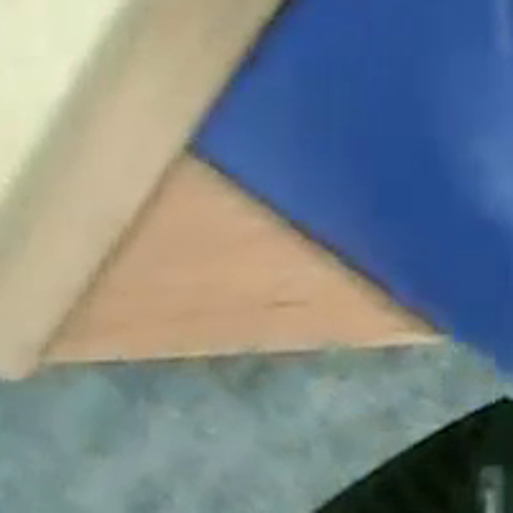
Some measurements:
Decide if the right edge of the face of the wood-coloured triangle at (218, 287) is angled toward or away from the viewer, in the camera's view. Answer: toward
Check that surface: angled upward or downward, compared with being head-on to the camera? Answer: down
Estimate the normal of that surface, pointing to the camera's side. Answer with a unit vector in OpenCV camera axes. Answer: x=-0.33, y=0.45, z=-0.83
